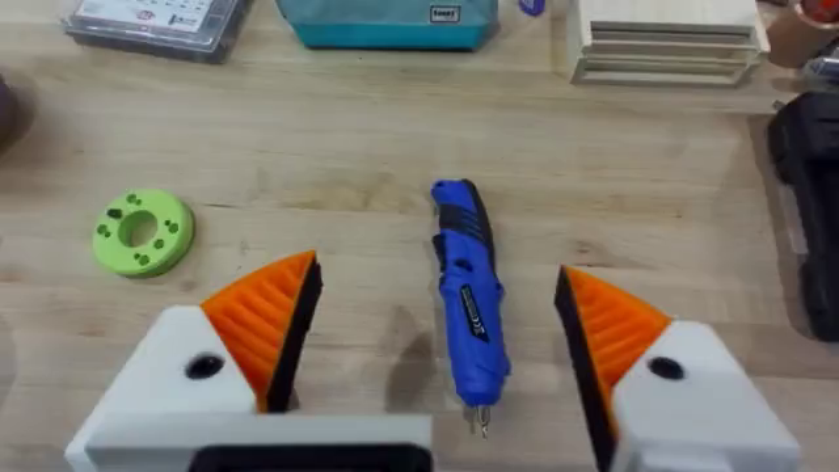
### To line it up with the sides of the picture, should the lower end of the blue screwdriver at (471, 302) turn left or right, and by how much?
Turn it left by 6°

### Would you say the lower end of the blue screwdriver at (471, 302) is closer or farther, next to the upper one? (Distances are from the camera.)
Closer

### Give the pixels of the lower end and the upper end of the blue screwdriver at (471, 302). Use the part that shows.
(484, 438) and (459, 178)

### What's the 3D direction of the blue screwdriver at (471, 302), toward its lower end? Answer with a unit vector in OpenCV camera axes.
(0.05, 0.92, -0.39)

